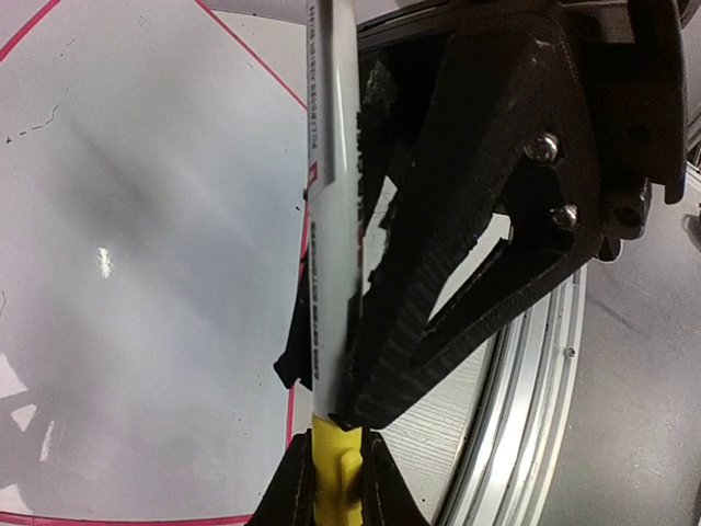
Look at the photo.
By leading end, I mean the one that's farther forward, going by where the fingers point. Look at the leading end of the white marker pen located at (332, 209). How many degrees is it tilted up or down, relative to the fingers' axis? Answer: Up by 73 deg
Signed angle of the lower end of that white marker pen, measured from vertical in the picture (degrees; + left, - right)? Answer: 0
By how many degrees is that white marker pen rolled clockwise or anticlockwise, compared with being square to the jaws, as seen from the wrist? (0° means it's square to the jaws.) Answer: Clockwise by 1 deg
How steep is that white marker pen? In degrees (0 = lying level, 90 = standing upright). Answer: 36 deg
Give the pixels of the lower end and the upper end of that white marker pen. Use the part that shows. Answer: (332, 419) and (335, 0)
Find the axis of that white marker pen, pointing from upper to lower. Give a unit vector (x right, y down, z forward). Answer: [-0.01, 0.99, 0.16]
